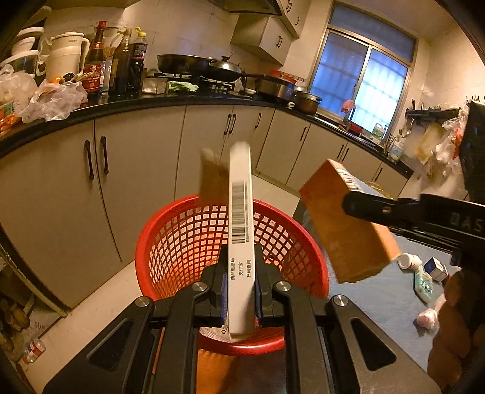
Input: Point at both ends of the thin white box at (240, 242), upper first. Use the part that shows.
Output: (240, 142) and (241, 340)
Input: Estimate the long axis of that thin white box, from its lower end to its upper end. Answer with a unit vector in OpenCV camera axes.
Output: (-0.01, -0.95, 0.31)
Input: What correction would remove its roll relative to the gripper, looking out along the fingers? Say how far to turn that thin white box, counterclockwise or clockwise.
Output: turn it clockwise by 1 degree
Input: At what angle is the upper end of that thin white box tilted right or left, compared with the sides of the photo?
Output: 0 degrees
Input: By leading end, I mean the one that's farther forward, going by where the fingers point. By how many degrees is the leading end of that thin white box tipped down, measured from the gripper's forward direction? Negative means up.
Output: -58
